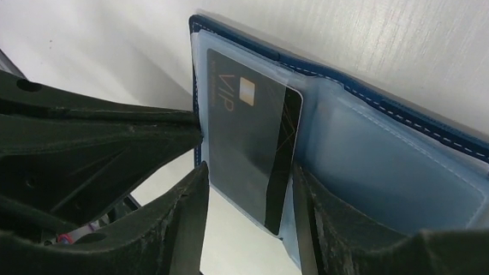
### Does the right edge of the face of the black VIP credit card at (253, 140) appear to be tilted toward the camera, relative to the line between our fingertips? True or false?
True.

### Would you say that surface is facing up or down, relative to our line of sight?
Down.

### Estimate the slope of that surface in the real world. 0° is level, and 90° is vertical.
1 degree.

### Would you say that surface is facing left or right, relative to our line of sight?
Left.

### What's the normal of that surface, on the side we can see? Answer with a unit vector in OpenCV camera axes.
x=-0.71, y=0.38, z=-0.59

